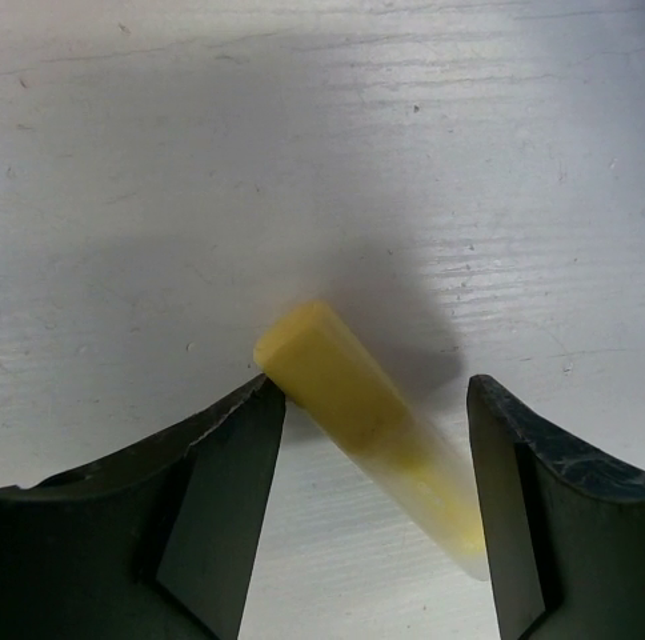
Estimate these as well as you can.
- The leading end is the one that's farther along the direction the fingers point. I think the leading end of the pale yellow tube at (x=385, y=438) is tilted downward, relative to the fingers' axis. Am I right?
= No.
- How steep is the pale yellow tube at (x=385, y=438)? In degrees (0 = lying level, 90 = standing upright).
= 2 deg.
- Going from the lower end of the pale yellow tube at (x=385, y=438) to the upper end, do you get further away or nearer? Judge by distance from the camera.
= Nearer.
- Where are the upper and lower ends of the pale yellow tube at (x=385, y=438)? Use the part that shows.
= (x=281, y=319) and (x=498, y=566)
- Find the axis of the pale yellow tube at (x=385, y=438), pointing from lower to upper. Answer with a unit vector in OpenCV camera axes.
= [-0.60, -0.72, -0.35]
